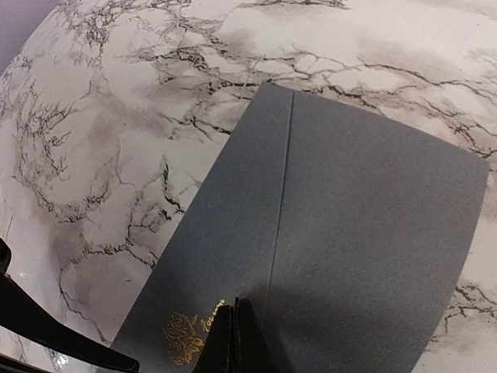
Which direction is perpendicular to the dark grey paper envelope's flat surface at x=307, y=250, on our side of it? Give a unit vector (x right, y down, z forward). x=-0.33, y=-0.33, z=-0.89
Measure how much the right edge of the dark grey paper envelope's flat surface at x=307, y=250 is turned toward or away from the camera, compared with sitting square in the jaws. Toward by 23°.
